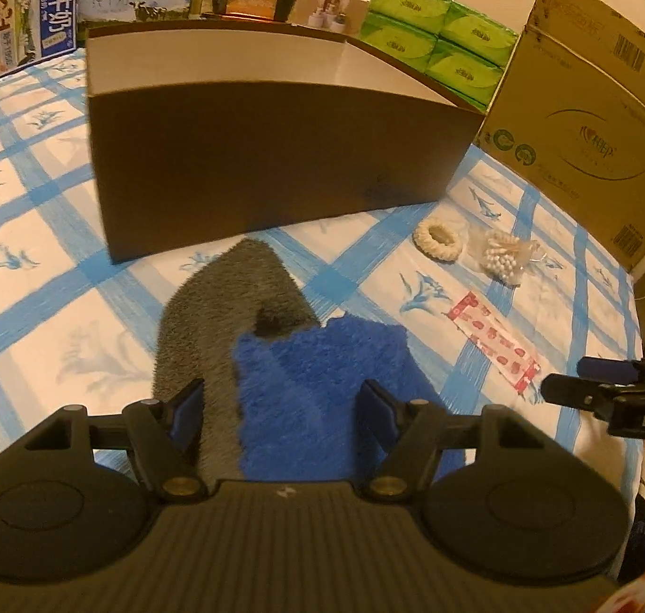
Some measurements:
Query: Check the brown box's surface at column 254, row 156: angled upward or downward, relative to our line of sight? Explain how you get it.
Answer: Normal (right, down, forward): x=0.50, y=0.77, z=-0.40
Result: down
